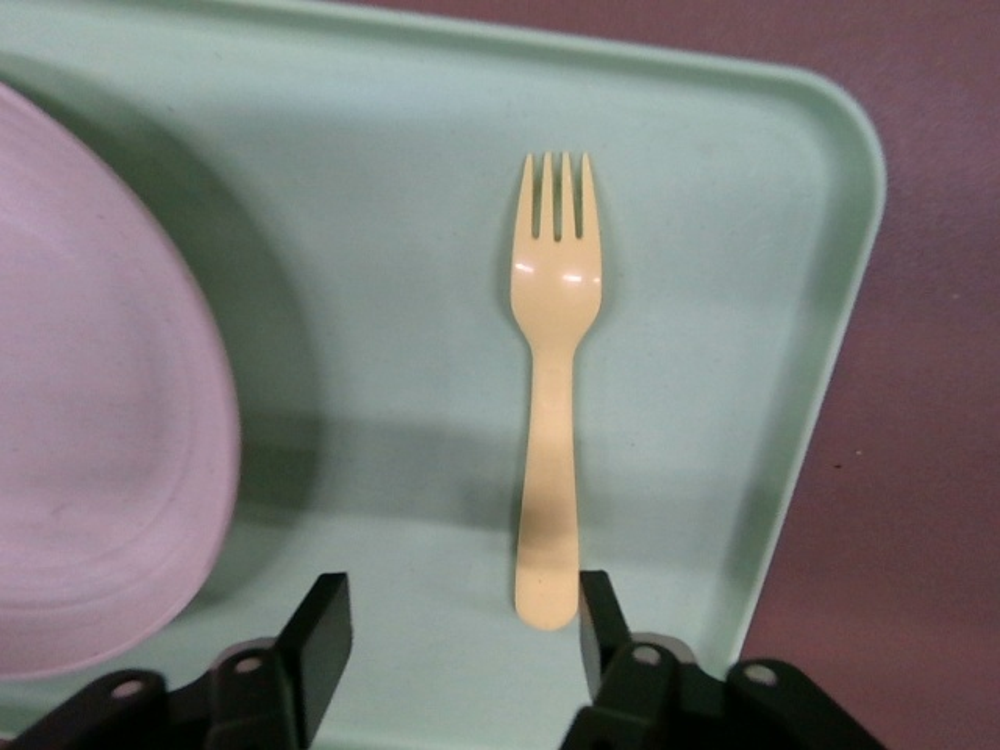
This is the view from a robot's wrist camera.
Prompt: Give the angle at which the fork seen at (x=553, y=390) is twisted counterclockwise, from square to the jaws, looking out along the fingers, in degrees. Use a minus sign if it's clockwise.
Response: -1

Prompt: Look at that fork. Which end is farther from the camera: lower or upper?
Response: lower

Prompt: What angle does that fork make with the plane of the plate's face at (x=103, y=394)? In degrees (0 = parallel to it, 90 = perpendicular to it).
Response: 1°

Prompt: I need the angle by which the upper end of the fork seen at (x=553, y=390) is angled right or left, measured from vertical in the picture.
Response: 2° right

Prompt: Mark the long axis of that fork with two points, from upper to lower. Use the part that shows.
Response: (x=562, y=153) and (x=543, y=629)

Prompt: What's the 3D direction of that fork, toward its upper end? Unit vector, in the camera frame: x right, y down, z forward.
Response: x=0.01, y=-0.94, z=-0.35

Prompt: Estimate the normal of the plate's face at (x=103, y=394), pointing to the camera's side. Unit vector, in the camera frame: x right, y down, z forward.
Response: x=-0.04, y=0.33, z=-0.94

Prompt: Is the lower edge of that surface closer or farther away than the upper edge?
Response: farther away

